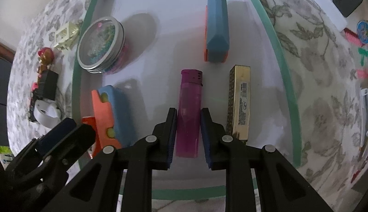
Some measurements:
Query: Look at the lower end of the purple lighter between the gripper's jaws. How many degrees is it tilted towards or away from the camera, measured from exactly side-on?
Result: 0°
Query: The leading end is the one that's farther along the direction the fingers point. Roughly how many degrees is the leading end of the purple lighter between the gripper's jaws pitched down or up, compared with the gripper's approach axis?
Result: up by 60°
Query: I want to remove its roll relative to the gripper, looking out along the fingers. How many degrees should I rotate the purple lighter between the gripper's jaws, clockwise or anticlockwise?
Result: turn it anticlockwise by 5°
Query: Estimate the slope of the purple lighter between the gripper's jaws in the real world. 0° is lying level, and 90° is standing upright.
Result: 0°
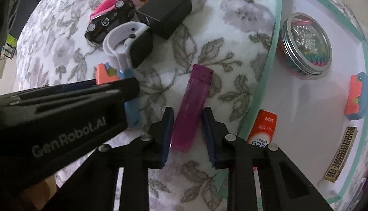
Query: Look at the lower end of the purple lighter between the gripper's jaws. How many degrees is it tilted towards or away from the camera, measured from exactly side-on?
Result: towards by 2°
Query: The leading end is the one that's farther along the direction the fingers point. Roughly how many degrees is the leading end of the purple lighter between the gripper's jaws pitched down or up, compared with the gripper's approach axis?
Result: up by 60°
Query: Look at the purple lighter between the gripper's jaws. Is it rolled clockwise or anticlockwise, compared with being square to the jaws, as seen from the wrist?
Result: clockwise
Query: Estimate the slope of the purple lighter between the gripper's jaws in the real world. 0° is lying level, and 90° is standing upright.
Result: 1°
